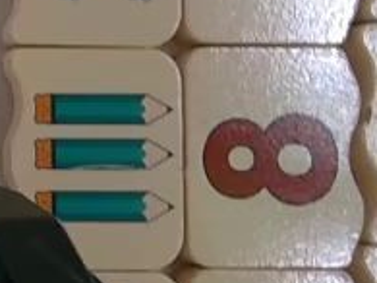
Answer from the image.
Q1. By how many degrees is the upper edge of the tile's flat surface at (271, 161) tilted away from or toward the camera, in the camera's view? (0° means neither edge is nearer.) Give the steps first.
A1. Normal (right, down, forward): (0.46, -0.02, -0.89)
Result: 0°

